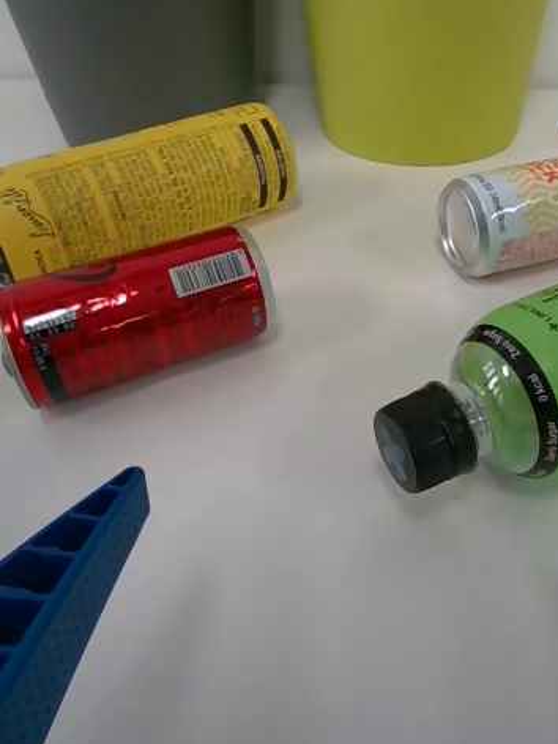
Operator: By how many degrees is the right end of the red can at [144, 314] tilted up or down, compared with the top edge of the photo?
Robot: up by 18°
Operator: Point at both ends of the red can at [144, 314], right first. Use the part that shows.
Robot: [268, 274] and [3, 360]
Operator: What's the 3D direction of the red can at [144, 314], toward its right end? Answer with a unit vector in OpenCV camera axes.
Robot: (0.91, -0.35, 0.21)
